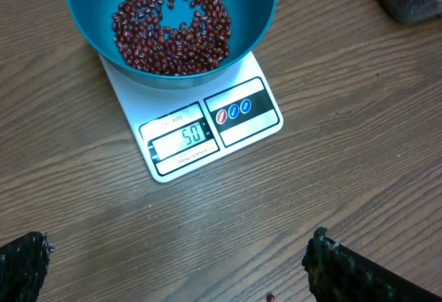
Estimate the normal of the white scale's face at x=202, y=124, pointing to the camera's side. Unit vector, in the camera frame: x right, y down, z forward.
(0.24, -0.07, -0.97)
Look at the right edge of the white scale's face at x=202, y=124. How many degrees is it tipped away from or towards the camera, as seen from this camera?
10 deg away
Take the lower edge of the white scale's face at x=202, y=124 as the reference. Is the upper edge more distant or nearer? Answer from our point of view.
more distant
